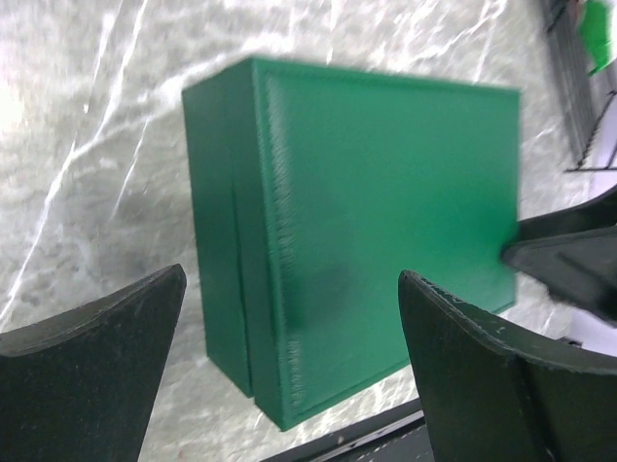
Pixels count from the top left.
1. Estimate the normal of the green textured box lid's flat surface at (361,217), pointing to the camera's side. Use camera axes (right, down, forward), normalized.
[0.59, 0.10, -0.80]
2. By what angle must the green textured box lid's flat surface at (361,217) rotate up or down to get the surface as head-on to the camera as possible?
Turn it up by 6°
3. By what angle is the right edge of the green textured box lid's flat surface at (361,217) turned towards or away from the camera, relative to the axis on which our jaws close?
Away by 36°
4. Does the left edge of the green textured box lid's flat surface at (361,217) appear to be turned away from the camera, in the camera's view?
No
